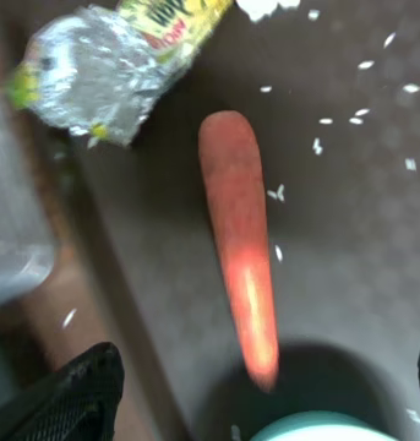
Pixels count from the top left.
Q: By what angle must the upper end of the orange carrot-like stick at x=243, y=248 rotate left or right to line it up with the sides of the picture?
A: Turn it right by 8 deg
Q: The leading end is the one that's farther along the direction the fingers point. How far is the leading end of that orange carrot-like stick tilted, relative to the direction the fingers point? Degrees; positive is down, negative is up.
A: -66
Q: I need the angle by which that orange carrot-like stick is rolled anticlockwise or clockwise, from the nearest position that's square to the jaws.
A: Anticlockwise by 10 deg
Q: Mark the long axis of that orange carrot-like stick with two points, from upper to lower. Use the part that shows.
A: x=223, y=111 and x=264, y=389
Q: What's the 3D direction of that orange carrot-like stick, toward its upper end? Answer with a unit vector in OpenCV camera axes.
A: (-0.15, -0.99, -0.02)
